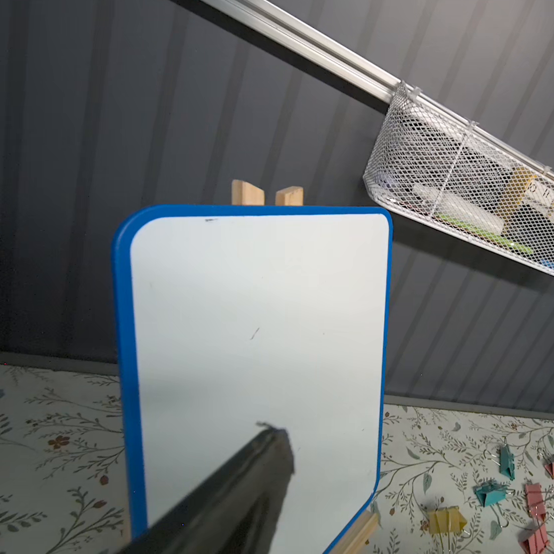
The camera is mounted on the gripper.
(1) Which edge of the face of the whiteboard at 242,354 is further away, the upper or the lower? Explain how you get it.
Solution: Normal (right, down, forward): x=0.61, y=0.17, z=-0.77
Result: Lower.
